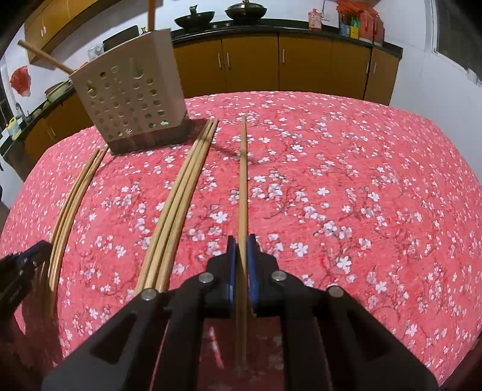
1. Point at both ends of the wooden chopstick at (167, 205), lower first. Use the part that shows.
(137, 295) and (209, 119)
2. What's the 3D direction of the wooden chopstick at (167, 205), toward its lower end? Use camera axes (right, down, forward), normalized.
[-0.14, 0.79, -0.60]
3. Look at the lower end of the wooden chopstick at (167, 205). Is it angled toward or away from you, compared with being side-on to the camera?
Toward me.
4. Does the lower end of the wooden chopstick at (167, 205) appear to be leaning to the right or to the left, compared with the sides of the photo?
To the left.
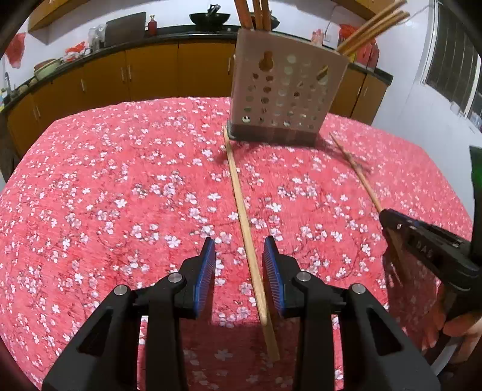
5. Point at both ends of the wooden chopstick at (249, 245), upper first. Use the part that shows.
(223, 125) and (274, 361)
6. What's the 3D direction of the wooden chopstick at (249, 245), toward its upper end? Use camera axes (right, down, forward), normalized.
[-0.17, -0.78, 0.60]
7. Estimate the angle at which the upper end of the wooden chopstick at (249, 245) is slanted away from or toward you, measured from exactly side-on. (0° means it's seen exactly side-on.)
Away from me by 35 degrees.
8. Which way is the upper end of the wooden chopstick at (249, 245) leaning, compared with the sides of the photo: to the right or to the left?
To the left.
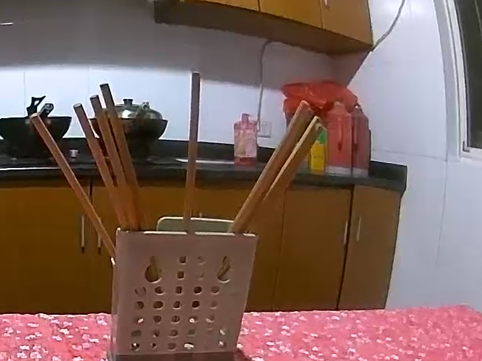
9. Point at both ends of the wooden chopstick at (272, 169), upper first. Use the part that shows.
(309, 104) and (233, 232)
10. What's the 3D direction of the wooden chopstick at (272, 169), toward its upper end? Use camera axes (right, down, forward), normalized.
[0.54, -0.84, -0.10]
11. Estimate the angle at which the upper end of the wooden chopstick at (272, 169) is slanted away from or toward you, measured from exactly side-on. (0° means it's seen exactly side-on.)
Toward me by 2 degrees.
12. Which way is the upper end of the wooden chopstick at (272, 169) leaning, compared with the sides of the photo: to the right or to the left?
To the right.
